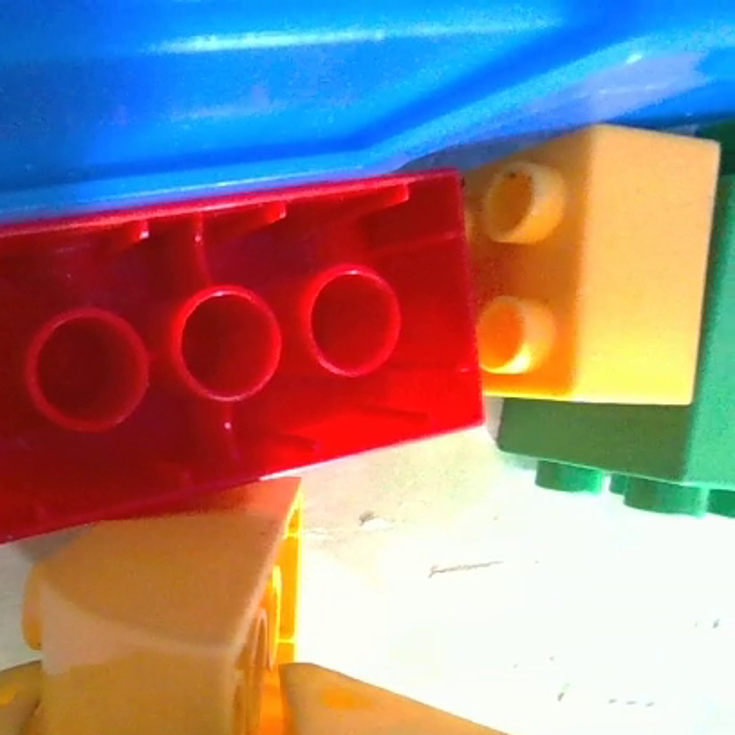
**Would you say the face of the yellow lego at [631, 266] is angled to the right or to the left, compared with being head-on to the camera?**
to the right

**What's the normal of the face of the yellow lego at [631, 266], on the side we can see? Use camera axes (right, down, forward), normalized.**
[0.53, 0.03, -0.85]

